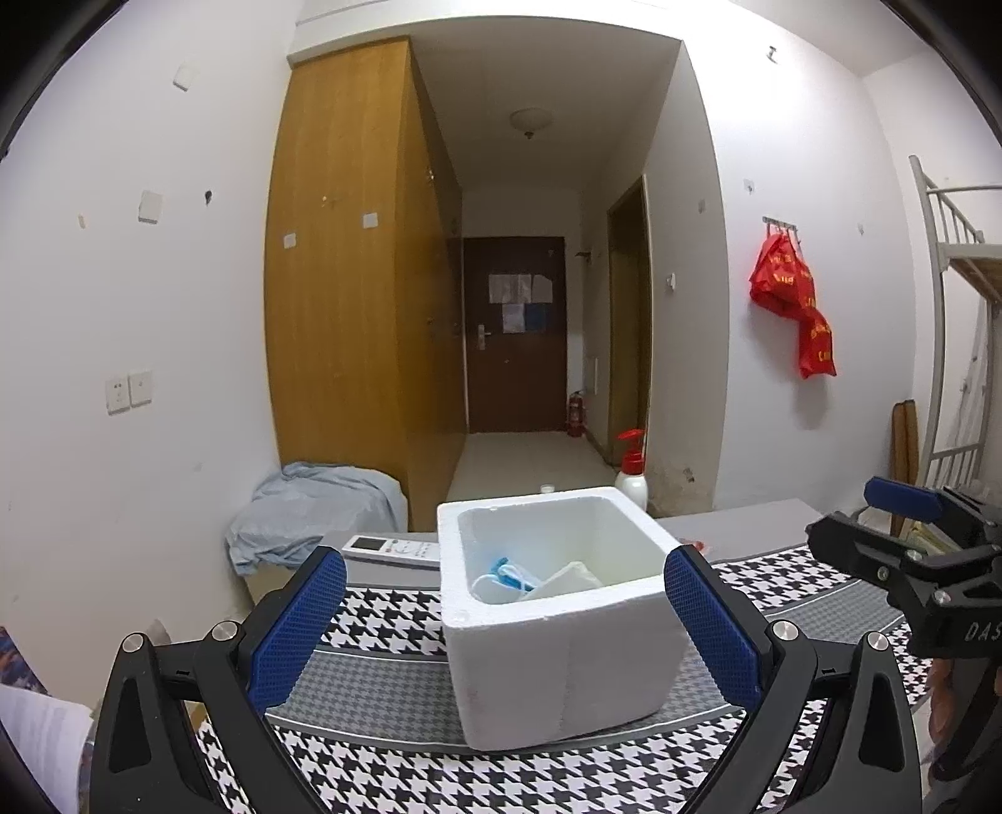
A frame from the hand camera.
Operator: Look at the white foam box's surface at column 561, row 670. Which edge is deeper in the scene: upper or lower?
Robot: lower
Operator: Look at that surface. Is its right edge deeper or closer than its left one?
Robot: deeper
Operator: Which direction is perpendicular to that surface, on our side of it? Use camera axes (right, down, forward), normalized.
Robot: x=0.17, y=0.18, z=-0.97
